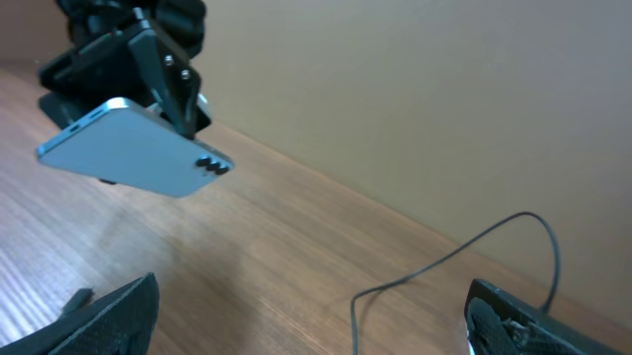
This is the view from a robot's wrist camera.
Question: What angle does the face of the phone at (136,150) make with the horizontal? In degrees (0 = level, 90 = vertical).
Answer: 64°.

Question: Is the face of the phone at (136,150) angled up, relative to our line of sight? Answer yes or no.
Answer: No.

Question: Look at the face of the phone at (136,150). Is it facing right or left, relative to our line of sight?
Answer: Right.

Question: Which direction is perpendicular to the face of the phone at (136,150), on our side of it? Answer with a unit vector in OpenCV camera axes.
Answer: [0.46, 0.81, -0.35]

